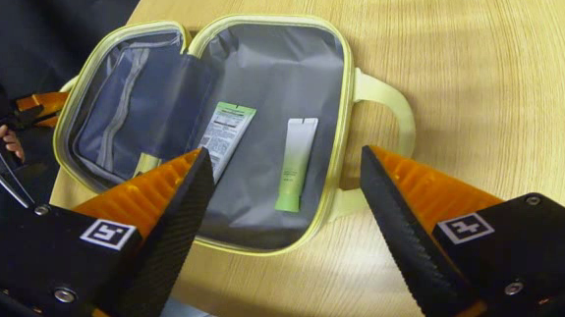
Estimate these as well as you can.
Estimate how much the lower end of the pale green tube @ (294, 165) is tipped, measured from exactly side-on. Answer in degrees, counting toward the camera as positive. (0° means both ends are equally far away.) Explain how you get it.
Ends: lower (286, 211); upper (303, 117)
Axis, upper to lower (right, down, forward): (-0.16, 0.98, -0.15)
Result: 8
